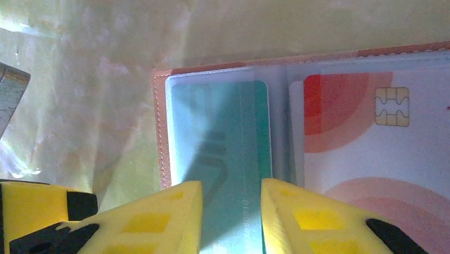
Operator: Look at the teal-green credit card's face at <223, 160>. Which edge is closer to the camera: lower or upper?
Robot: The upper edge
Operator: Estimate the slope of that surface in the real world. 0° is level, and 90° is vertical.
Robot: 2°
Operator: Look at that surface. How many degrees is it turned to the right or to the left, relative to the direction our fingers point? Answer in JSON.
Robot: {"direction": "left", "degrees": 38}
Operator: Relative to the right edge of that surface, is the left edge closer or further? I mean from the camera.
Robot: Further
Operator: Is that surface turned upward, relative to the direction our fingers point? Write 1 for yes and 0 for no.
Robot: 1
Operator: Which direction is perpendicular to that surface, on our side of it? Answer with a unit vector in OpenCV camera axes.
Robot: [-0.60, 0.16, -0.79]
